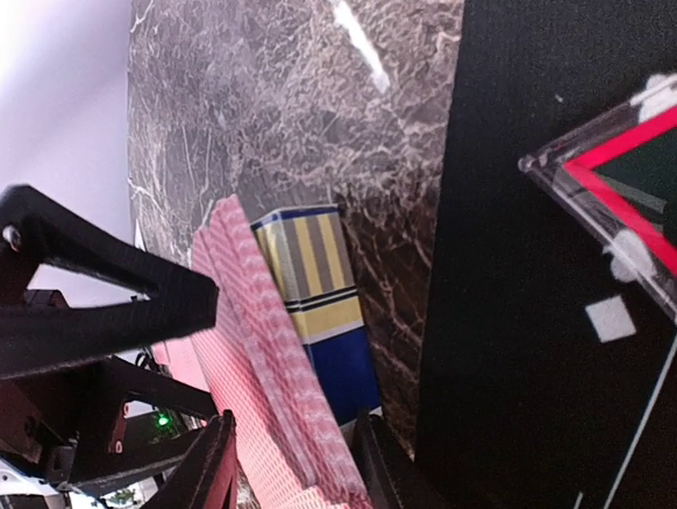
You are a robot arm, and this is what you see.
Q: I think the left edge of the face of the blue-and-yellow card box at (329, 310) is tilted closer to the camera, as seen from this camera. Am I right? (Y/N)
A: Y
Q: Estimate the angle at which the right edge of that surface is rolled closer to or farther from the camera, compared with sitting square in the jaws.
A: 29 deg farther from the camera.
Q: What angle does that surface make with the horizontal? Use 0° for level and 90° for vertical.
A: 90 deg.
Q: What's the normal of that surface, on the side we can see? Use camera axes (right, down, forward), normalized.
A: (0.57, -0.16, -0.81)
